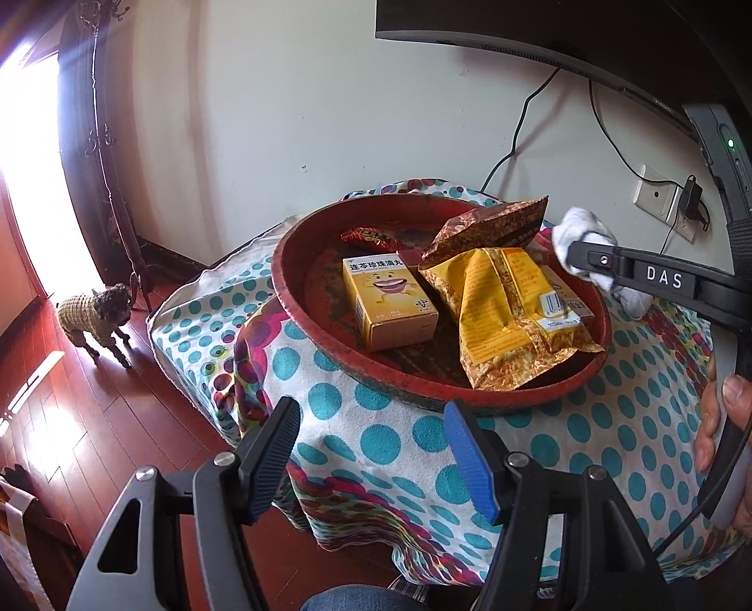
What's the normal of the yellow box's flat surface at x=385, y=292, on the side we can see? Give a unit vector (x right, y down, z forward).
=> [0.07, -0.76, -0.65]
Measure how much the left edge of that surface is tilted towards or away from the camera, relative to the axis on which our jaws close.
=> 2° towards the camera
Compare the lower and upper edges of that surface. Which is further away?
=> The upper edge
